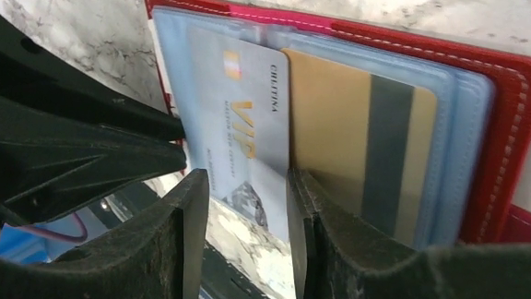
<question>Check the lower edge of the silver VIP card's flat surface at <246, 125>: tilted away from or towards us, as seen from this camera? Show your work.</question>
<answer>Normal (right, down, forward): [-0.66, 0.45, -0.60]
Result: away</answer>
